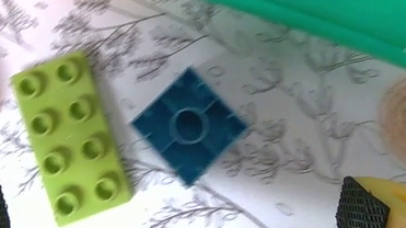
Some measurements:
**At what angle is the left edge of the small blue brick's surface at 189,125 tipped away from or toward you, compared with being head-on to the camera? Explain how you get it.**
Normal (right, down, forward): (0.00, 0.03, -1.00)
Result: Away by 2°

